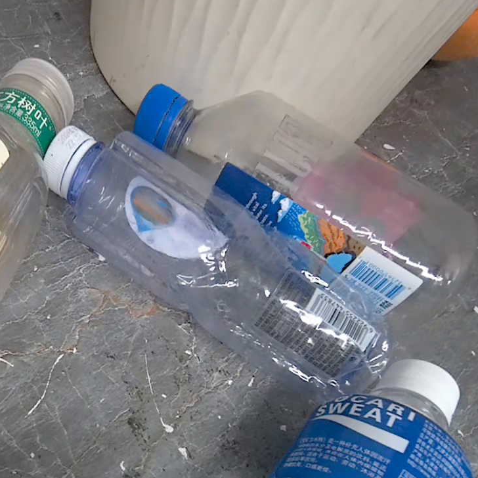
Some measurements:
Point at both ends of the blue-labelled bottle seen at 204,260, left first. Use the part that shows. 51,143 and 367,385
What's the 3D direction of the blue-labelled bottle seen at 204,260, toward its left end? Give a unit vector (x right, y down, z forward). [-0.81, -0.59, 0.03]
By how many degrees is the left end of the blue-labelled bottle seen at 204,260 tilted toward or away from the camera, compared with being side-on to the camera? Away by 4 deg.
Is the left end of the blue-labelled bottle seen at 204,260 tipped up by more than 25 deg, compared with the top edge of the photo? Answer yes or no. Yes.
